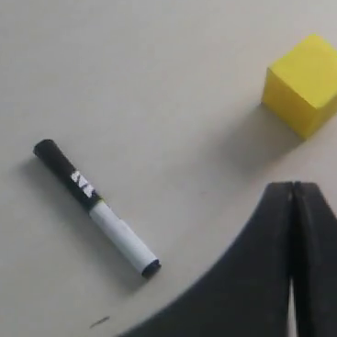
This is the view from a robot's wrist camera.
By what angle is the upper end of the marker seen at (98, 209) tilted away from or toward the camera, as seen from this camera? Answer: 20° away from the camera.
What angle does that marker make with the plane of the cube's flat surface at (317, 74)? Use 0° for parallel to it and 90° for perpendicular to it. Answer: 4°.
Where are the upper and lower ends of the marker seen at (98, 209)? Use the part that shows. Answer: (39, 142) and (154, 274)
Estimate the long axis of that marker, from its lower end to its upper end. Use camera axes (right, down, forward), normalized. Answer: x=-0.65, y=-0.70, z=0.30
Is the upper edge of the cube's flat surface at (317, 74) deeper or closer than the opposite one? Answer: Deeper.
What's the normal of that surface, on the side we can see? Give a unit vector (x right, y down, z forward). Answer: x=-0.12, y=-0.37, z=-0.92
